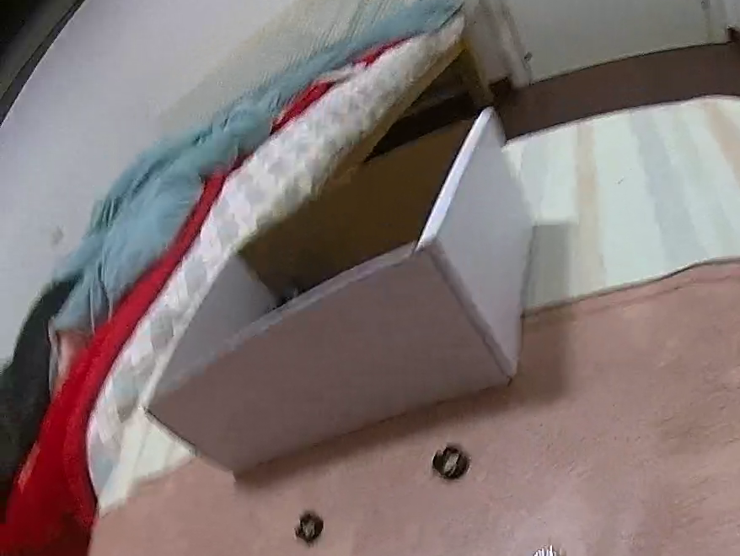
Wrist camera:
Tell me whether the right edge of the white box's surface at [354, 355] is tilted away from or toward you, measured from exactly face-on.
toward
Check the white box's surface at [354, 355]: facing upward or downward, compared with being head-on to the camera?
down
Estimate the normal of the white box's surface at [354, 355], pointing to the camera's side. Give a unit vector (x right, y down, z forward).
x=-0.24, y=0.61, z=-0.75
